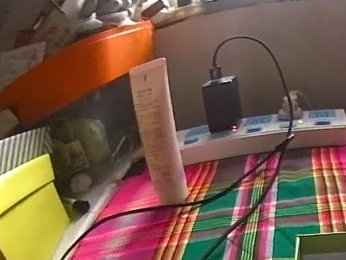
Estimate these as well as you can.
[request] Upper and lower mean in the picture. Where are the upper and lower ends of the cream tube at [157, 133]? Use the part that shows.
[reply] [146, 62] and [175, 204]
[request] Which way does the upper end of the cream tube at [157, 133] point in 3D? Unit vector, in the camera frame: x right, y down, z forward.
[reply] (-0.25, -0.95, -0.17)
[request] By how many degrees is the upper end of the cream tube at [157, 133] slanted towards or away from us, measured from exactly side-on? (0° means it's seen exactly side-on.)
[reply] towards by 10°
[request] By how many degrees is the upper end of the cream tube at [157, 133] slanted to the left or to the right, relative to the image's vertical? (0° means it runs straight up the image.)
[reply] left by 11°
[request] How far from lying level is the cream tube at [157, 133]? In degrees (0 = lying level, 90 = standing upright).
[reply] 85°
